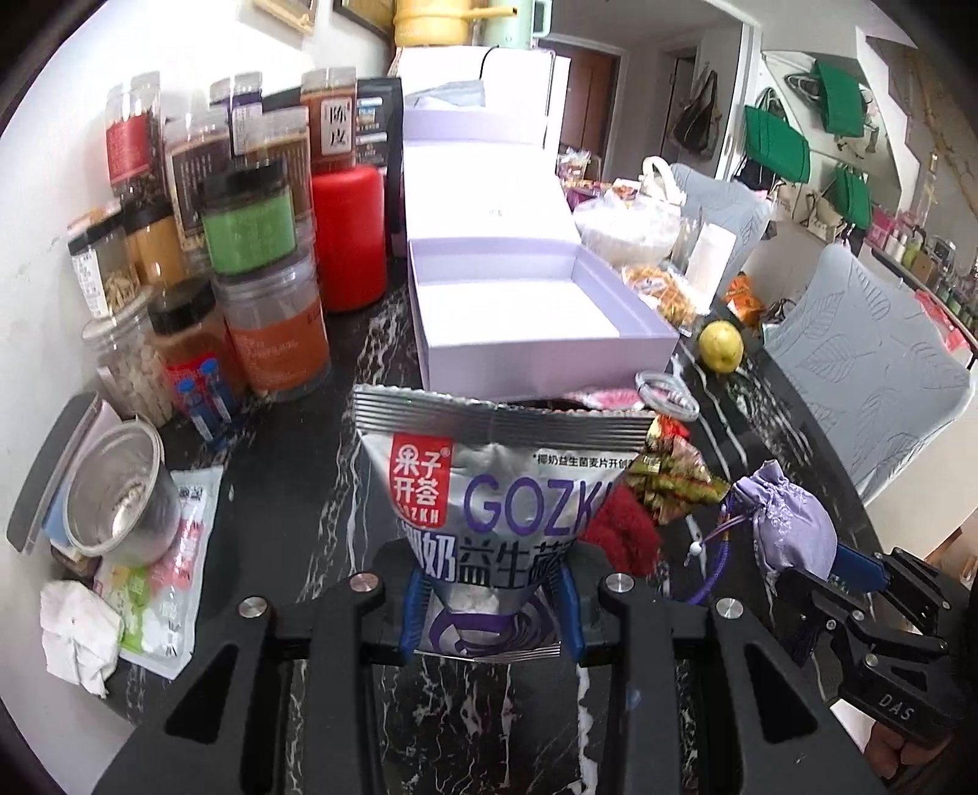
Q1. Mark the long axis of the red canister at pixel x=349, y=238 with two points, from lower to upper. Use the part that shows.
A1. x=352, y=310 and x=350, y=166

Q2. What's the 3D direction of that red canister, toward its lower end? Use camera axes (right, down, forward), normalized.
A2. [-0.13, 0.78, 0.61]

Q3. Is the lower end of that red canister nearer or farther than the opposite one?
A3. farther

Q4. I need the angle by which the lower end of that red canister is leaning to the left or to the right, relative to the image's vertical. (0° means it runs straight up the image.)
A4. 1° right

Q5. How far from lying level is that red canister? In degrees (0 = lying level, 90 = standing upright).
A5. 85°

